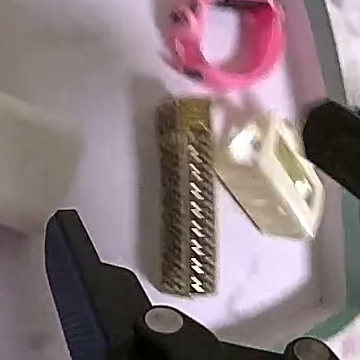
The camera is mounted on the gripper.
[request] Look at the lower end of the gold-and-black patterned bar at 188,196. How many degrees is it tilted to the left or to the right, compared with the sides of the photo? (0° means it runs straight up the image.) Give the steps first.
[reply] Ends: lower 188,296; upper 182,97
Result: right by 2°
